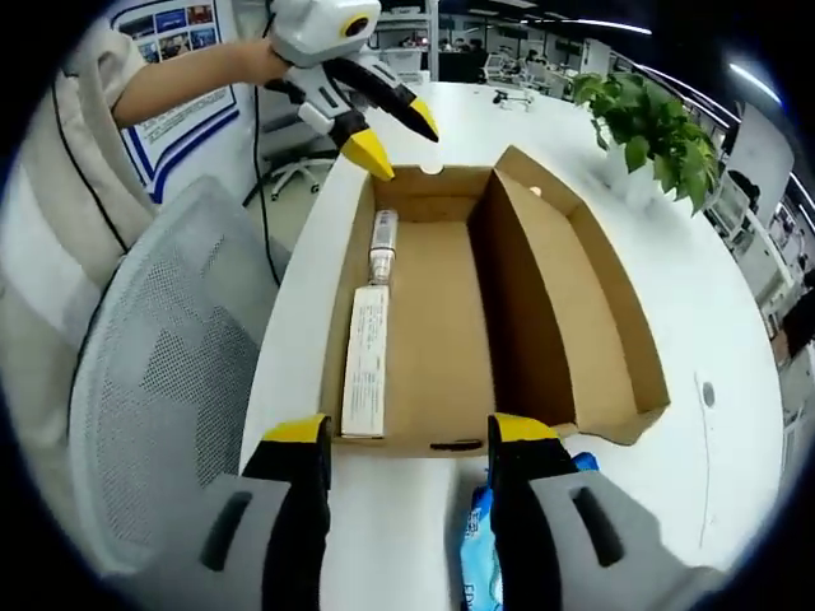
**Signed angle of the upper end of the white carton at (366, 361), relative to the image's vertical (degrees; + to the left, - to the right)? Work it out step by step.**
Ends: upper (372, 285); lower (361, 437)
Result: -4

